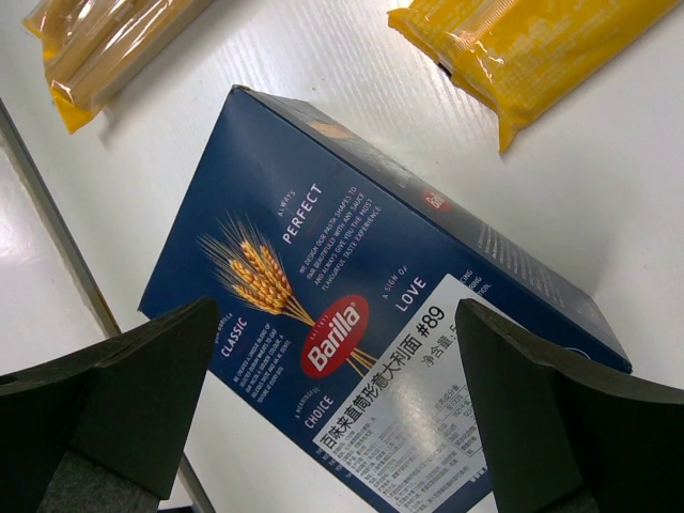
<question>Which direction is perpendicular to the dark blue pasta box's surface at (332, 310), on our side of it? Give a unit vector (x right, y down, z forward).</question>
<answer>[-0.36, 0.26, -0.89]</answer>
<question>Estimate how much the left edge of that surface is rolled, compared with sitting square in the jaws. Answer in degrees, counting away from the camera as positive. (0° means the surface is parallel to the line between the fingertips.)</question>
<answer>20</answer>
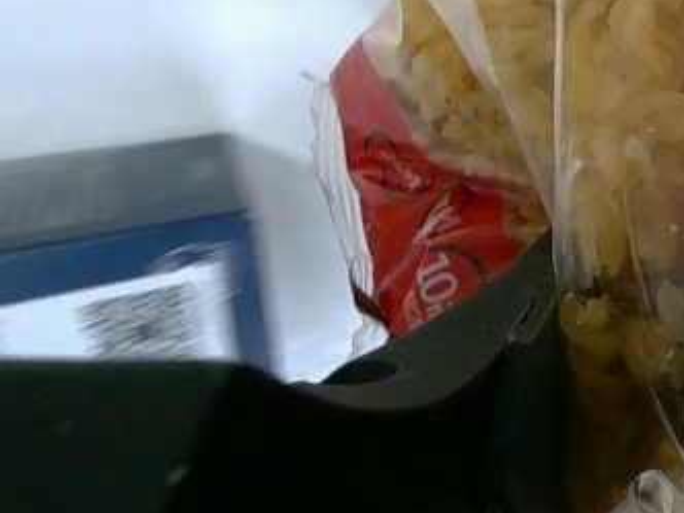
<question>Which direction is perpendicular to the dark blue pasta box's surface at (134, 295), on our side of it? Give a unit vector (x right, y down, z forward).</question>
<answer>[0.23, 0.37, -0.90]</answer>
